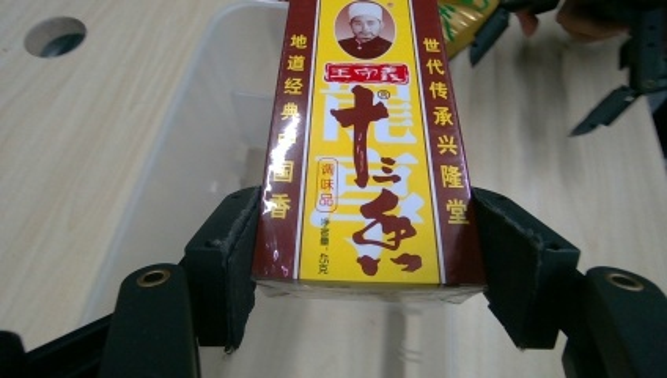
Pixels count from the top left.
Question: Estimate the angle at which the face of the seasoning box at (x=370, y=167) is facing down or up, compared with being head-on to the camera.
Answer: 29° up

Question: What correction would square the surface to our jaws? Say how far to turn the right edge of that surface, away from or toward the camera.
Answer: 0°

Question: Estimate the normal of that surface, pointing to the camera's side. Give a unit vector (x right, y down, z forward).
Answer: [0.00, -0.43, -0.90]

